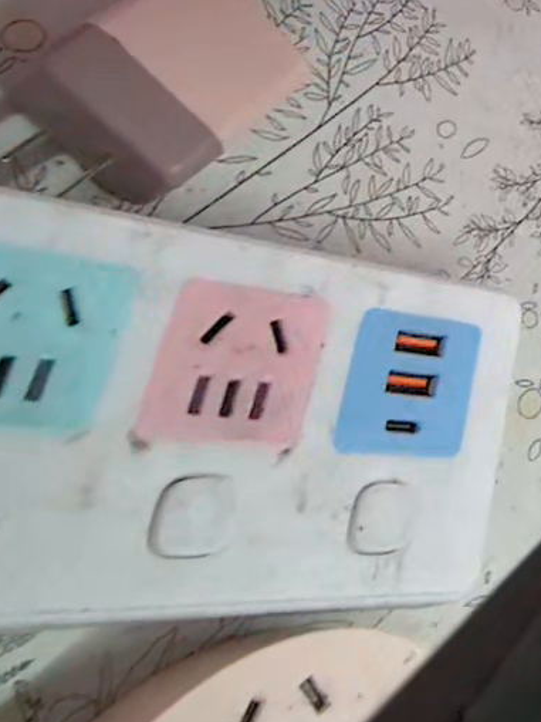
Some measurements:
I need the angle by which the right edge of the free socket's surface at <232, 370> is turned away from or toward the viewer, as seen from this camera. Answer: 22° away
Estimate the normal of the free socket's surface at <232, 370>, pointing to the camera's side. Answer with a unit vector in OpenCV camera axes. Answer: [0.40, -0.12, -0.91]
